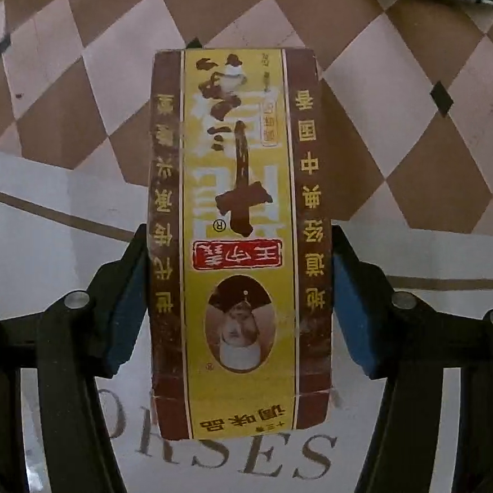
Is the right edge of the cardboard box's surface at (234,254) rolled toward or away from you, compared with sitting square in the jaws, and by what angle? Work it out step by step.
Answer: Normal (right, down, forward): [0.03, 0.01, -1.00]
Line between the fingertips: [1.00, 0.00, 0.02]
Result: Away from me by 1 deg
